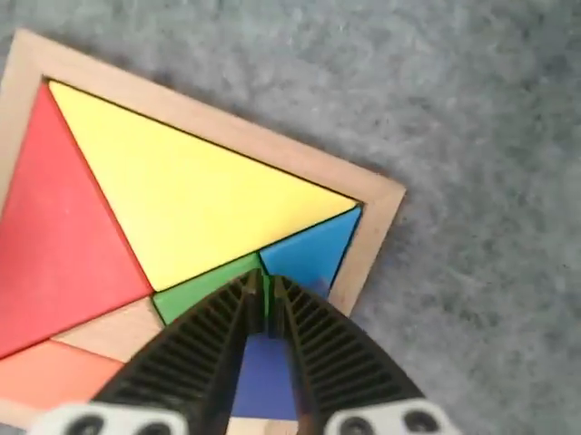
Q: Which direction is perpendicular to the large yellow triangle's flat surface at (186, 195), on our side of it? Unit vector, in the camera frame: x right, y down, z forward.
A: x=0.03, y=0.18, z=-0.98
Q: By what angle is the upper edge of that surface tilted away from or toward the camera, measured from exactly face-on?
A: Toward by 8°
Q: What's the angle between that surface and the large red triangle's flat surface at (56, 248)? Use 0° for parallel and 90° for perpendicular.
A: 1°
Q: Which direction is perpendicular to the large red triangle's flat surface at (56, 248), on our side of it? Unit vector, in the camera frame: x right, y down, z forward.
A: x=0.01, y=0.18, z=-0.98
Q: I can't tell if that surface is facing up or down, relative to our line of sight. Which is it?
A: Down
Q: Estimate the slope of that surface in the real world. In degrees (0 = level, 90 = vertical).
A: 1°
